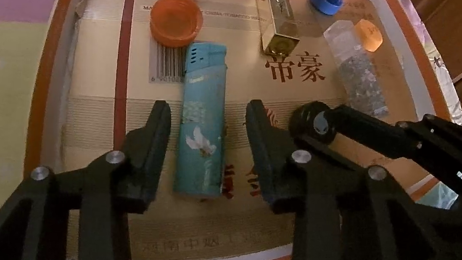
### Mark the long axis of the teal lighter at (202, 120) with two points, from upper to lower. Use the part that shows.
(206, 42) and (198, 197)

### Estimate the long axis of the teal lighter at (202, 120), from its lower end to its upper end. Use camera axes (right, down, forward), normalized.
x=0.01, y=-0.98, z=0.21

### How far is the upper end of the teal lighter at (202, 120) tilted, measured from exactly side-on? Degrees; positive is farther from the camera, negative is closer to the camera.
15

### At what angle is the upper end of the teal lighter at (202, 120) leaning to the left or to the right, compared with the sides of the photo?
Right by 3 degrees

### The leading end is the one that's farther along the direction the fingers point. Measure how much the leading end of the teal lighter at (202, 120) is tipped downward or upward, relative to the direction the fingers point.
Up by 43 degrees

